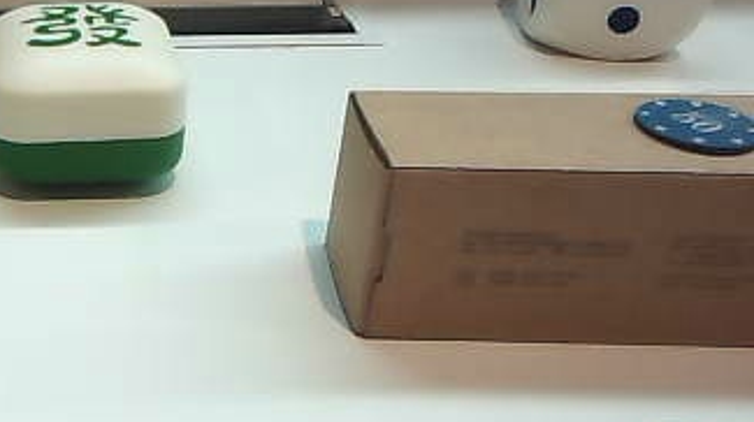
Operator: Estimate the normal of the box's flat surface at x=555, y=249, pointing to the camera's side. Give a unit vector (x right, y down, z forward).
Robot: x=0.22, y=0.47, z=-0.86
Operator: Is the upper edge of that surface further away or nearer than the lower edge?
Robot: Nearer
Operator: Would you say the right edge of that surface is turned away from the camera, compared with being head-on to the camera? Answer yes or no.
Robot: Yes
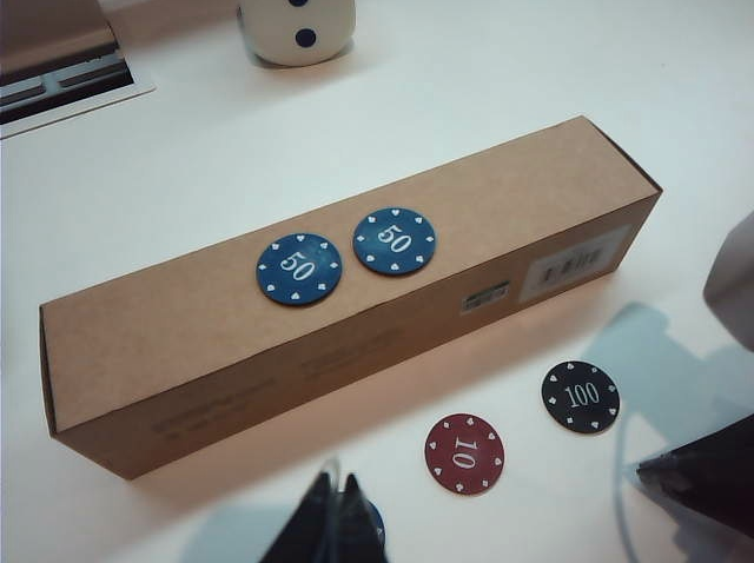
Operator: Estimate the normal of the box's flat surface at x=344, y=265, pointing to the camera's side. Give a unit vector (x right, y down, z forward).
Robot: x=-0.03, y=-0.53, z=-0.85
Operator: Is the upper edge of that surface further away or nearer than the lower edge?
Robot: Further away
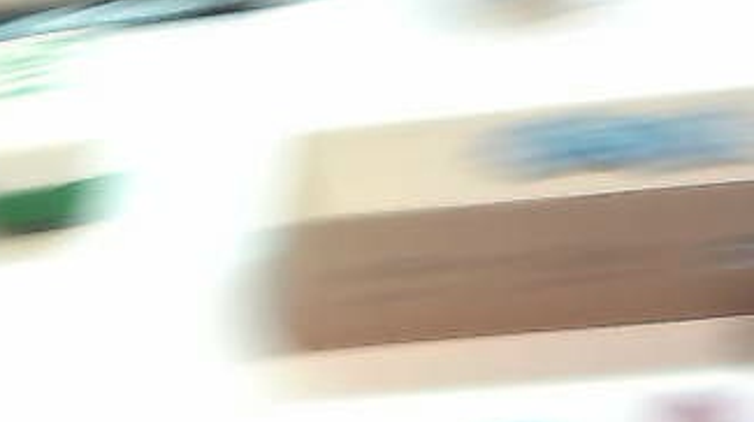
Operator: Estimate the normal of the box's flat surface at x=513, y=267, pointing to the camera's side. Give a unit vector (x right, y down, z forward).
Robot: x=0.27, y=0.54, z=-0.80
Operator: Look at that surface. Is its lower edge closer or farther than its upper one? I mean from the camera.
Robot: Farther
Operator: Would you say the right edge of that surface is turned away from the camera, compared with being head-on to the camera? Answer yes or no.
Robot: Yes
